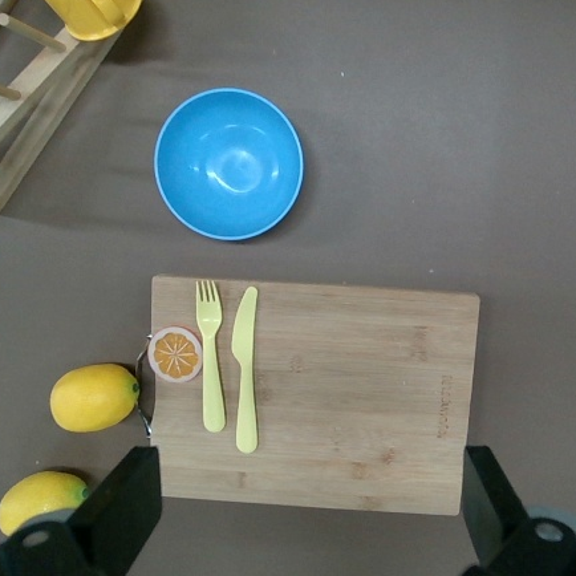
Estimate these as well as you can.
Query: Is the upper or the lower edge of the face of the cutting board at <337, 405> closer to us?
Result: The upper edge
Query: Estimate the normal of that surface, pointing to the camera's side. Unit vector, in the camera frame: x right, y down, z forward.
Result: x=-0.13, y=0.18, z=-0.98
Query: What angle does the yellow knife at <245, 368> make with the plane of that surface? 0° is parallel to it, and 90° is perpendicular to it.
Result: 1 deg
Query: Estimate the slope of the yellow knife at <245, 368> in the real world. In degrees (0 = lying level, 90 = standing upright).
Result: 0 deg
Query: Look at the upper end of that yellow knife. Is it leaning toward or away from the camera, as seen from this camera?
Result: Toward the camera
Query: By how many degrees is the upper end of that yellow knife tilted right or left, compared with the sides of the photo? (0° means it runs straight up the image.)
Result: 2 deg left
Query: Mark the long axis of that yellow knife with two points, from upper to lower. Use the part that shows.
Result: <242, 287> and <248, 452>
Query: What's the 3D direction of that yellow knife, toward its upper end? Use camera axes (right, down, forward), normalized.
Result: x=-0.02, y=-0.99, z=-0.16
